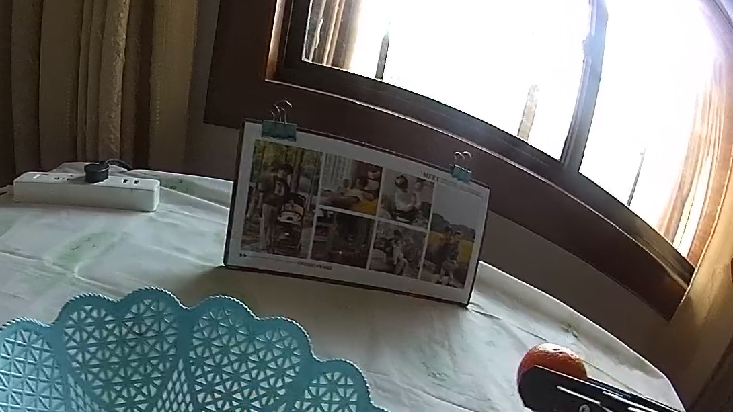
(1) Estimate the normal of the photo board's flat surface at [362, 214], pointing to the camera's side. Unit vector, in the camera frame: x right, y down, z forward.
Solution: x=0.41, y=0.05, z=-0.91
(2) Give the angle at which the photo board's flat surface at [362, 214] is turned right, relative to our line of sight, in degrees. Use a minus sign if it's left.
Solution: 24
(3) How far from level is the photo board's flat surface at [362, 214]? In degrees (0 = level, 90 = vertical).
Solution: 72 degrees.
